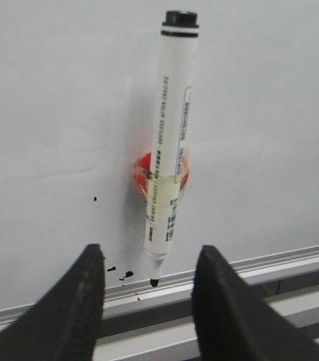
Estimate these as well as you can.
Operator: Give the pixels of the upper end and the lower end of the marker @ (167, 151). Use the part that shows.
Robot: (181, 11) and (153, 286)
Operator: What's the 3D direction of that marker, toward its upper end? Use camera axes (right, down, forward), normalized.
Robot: (0.09, -0.89, -0.44)
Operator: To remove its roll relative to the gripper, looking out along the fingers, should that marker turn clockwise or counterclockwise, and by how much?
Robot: turn it counterclockwise by 2°
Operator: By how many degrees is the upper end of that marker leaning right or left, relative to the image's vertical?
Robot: right by 6°
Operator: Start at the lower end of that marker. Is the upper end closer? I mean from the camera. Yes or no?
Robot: yes
